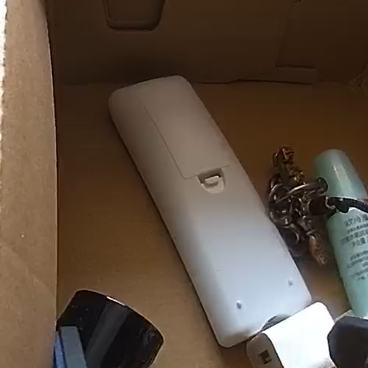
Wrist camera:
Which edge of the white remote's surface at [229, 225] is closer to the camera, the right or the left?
The left edge.
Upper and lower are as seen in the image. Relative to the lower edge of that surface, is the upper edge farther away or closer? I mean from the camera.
Farther away.
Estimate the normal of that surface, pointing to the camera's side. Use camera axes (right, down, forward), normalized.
x=0.18, y=-0.50, z=-0.85
